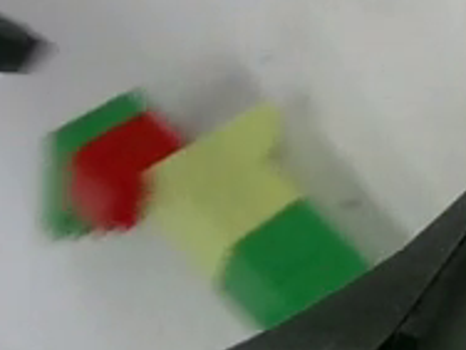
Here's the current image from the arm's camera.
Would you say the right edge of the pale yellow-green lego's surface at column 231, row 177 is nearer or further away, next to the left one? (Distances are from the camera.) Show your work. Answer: Normal (right, down, forward): [0.14, -0.49, -0.86]
Result: Further away
